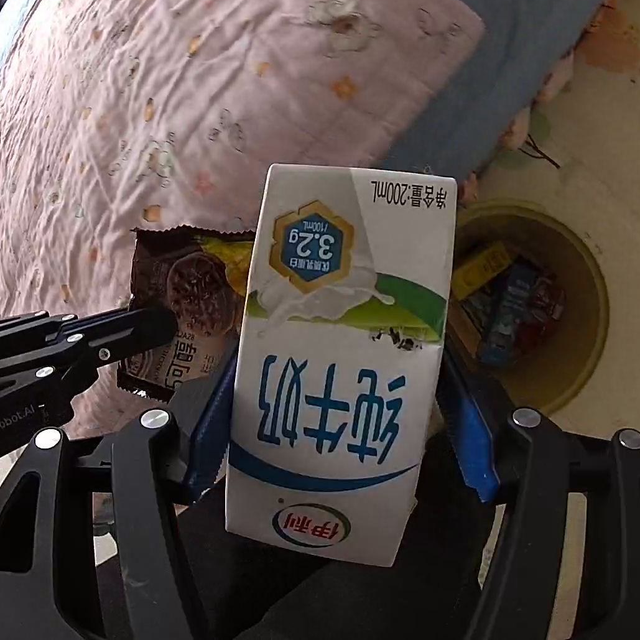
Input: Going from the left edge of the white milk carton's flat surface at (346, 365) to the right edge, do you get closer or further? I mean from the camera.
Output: closer
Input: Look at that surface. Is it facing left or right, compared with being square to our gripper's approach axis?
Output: left
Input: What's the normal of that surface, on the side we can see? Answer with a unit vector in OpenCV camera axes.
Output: [-0.21, 0.00, -0.98]
